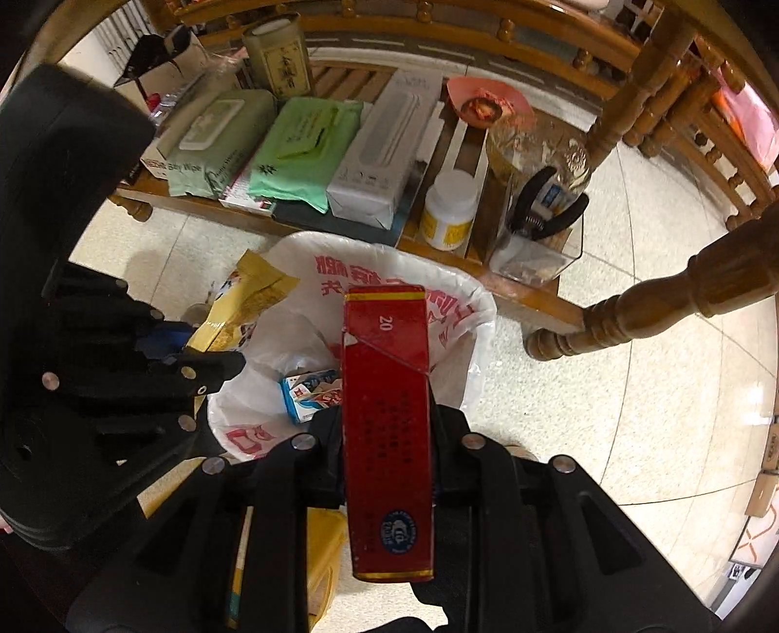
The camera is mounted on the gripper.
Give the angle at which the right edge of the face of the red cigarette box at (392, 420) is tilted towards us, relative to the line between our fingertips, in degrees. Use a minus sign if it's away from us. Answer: 0
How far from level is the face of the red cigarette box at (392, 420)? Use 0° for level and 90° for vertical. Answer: 2 degrees
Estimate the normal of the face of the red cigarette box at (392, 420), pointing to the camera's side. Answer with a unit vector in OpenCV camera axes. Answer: (0.00, -0.24, -0.97)
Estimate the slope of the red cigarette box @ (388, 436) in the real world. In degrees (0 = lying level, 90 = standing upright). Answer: 2 degrees
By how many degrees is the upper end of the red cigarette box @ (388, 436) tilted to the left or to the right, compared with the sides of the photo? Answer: 2 degrees to the left
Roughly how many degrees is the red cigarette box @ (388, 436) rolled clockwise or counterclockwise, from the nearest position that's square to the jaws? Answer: 2 degrees counterclockwise
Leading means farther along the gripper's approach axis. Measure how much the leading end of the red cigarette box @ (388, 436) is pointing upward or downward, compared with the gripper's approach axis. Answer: 60 degrees upward
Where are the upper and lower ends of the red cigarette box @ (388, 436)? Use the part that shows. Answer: (384, 285) and (392, 582)
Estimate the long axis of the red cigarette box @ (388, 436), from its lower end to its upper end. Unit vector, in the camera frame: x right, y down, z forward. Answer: (-0.03, -0.97, 0.25)
